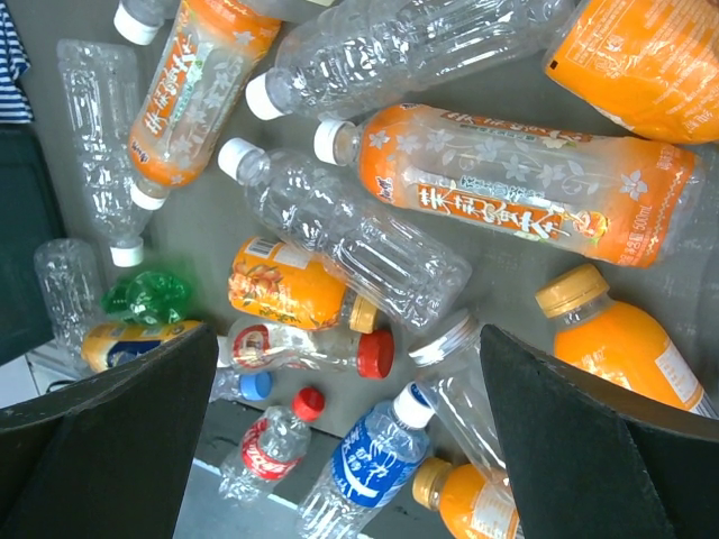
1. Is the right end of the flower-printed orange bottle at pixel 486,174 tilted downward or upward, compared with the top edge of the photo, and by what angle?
13° down.
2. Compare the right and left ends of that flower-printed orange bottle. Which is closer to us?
Right.
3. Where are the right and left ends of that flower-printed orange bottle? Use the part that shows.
688,220 and 315,137
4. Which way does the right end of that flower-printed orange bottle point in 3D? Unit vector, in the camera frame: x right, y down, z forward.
x=0.86, y=0.30, z=-0.41
